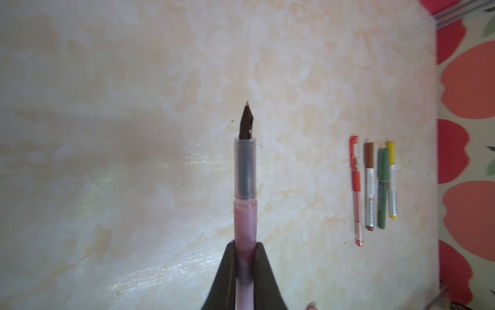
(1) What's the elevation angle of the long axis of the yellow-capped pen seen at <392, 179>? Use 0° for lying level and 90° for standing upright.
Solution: 2 degrees
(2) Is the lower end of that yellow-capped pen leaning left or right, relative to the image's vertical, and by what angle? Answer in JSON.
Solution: {"direction": "none", "degrees": 0}
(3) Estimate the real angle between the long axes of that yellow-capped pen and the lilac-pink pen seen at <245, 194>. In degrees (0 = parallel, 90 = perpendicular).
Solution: 8 degrees
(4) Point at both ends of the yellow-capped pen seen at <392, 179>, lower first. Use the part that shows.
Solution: <393, 219> and <392, 141>
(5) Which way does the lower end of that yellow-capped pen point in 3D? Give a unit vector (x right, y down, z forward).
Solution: (0.03, 1.00, 0.05)
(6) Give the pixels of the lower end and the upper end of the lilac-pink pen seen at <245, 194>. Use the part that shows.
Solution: <245, 309> and <245, 102>
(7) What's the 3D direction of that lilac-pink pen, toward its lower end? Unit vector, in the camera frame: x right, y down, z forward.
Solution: (0.00, 0.98, 0.18)
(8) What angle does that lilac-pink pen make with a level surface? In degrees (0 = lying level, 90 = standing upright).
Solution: 9 degrees
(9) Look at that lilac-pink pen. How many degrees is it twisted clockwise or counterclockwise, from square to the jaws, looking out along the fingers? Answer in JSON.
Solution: {"direction": "none", "degrees": 0}
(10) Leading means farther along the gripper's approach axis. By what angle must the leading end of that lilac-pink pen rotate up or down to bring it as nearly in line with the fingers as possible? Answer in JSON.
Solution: {"turn": "down", "degrees": 73}
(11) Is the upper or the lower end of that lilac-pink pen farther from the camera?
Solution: lower
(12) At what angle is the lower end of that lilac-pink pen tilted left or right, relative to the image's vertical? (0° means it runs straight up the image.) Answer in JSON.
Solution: {"direction": "none", "degrees": 0}
